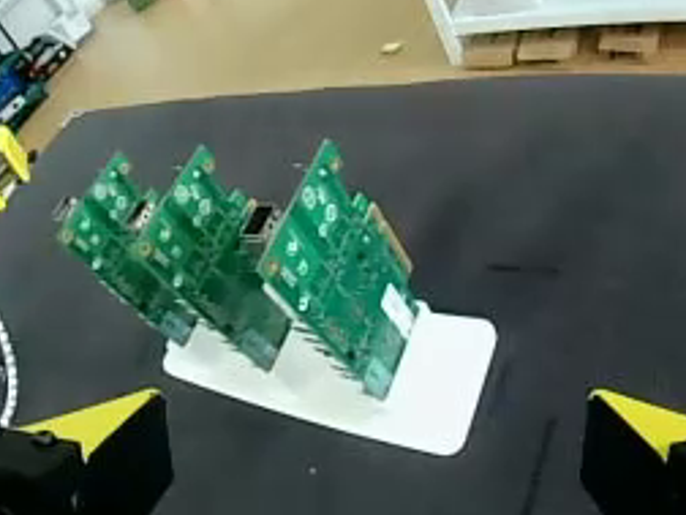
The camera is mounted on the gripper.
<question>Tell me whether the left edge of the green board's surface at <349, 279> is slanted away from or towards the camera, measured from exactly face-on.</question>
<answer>towards</answer>
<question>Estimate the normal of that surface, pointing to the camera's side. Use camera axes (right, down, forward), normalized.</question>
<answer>(0.82, 0.09, -0.57)</answer>
